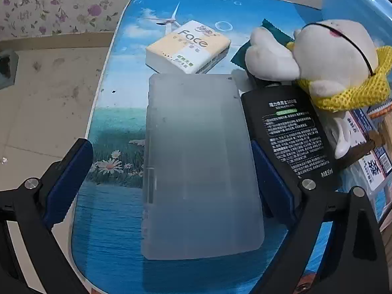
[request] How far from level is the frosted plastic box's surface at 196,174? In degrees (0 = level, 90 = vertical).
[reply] 2°
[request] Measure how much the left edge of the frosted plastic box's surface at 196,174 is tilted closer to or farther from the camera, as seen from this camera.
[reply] closer by 7°
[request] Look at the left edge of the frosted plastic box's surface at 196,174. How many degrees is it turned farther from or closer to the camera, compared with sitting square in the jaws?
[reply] farther by 1°
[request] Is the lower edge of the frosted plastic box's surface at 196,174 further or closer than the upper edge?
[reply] closer
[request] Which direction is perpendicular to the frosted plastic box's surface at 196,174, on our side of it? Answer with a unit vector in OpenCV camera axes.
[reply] (0.11, -0.40, -0.91)
